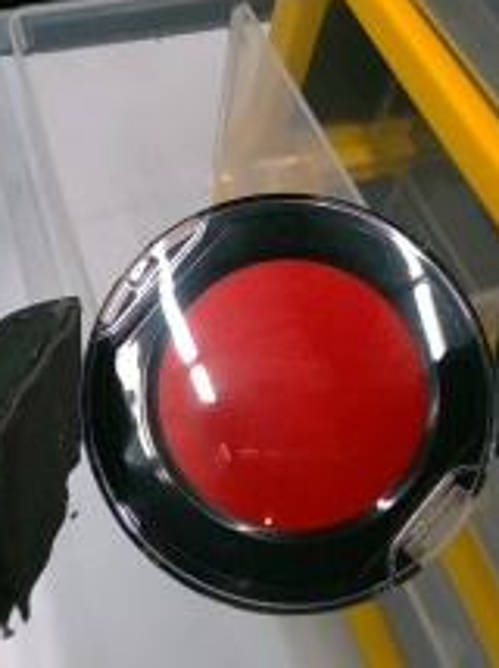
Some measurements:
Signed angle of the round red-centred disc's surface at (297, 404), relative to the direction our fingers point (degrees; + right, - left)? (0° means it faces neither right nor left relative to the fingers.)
1
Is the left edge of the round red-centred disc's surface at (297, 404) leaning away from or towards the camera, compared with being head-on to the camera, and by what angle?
towards by 7°
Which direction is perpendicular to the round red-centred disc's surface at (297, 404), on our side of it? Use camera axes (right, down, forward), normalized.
[0.06, -0.17, -0.98]
